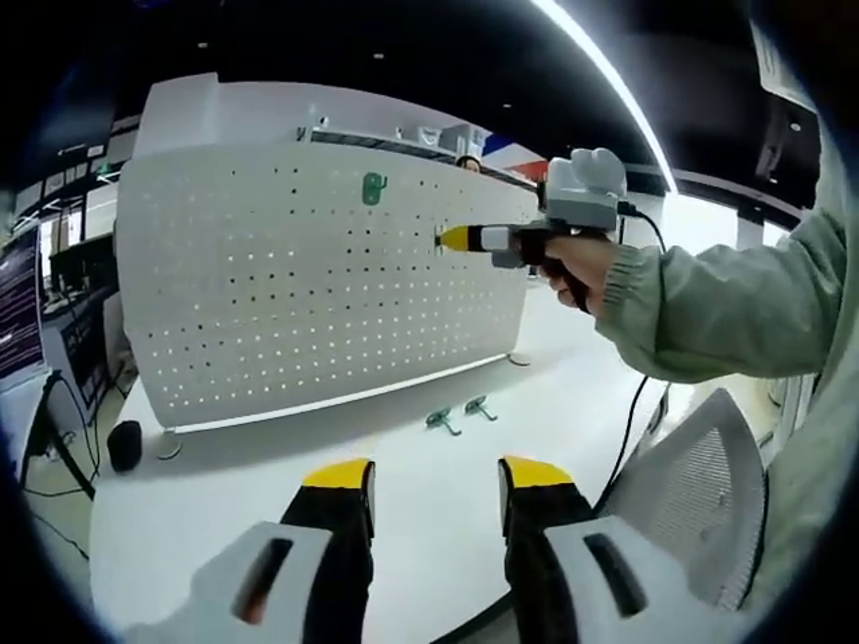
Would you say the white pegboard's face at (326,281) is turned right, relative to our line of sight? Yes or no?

Yes.

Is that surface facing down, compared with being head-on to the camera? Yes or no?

Yes.

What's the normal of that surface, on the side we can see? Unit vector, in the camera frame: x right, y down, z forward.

[0.57, 0.32, -0.76]

